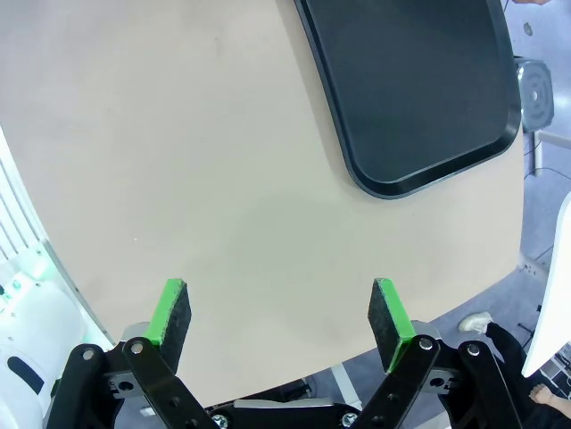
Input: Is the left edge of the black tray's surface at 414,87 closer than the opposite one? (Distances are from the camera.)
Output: yes
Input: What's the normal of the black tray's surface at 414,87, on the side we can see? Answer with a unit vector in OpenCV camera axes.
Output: [0.21, 0.35, -0.91]
